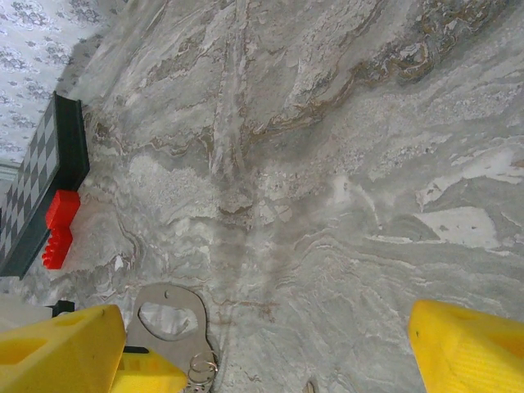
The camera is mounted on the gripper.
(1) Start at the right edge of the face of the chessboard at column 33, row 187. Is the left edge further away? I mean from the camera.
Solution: yes
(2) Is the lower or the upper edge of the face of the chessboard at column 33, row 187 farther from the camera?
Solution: upper
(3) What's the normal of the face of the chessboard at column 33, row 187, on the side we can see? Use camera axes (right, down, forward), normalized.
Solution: [-0.66, -0.15, -0.74]
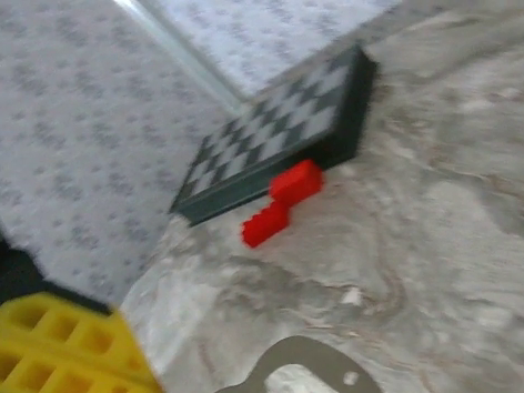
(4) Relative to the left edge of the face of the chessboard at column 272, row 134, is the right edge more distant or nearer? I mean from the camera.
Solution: nearer
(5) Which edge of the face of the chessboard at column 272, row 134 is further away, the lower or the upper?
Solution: upper
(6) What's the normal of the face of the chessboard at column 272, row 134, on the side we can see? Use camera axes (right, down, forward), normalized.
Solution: [-0.70, -0.58, -0.42]
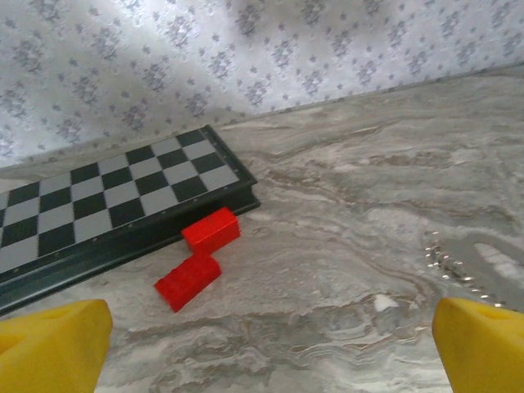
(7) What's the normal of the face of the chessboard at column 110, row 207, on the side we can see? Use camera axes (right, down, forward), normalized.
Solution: [-0.09, -0.74, -0.66]
